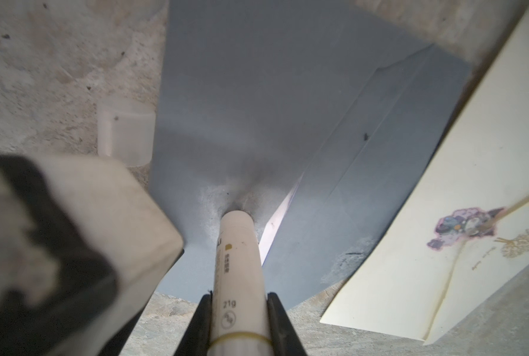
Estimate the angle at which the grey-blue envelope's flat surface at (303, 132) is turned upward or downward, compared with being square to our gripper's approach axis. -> Down by 4 degrees
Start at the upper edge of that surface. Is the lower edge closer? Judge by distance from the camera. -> Nope
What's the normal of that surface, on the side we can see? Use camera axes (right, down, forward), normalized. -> x=0.05, y=0.45, z=-0.89
